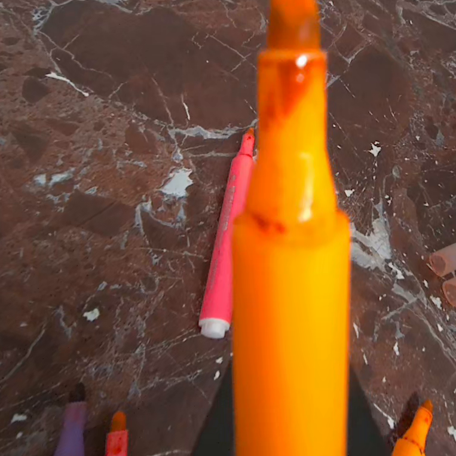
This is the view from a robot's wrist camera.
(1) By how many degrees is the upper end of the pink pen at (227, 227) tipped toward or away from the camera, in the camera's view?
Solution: away by 27 deg
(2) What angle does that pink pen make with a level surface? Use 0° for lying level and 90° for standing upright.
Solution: 0 deg
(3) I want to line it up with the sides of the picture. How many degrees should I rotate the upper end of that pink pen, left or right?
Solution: turn it left by 11 deg
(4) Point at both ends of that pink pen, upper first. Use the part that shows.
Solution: (246, 128) and (205, 337)
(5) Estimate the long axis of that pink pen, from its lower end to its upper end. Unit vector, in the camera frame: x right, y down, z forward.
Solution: (0.17, -0.89, 0.43)
